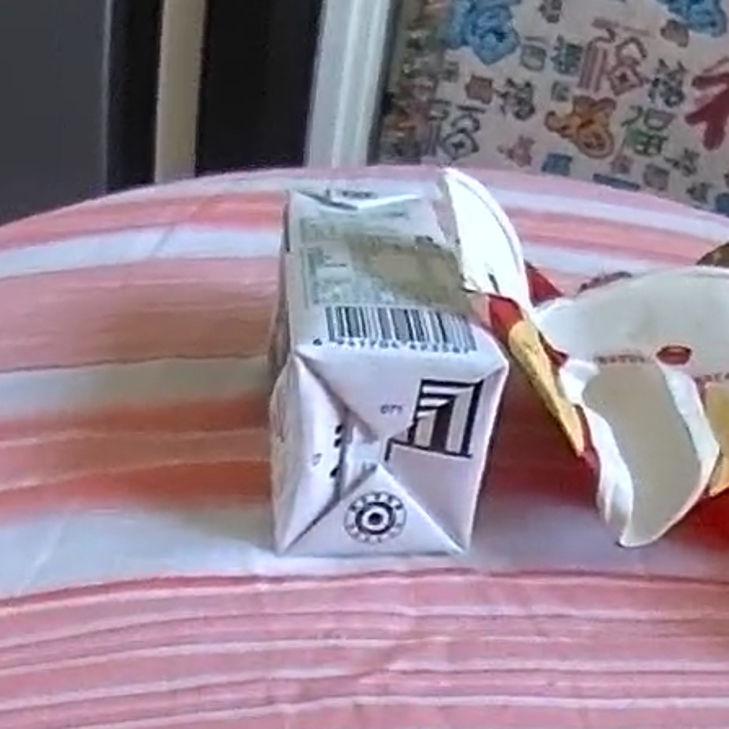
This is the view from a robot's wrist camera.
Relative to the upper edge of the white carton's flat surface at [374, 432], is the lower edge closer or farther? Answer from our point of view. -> farther
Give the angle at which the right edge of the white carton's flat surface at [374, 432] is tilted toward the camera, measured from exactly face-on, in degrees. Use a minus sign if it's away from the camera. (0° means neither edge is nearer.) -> -6
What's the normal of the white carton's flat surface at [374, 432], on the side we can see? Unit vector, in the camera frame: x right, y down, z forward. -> (0.08, 0.43, -0.90)
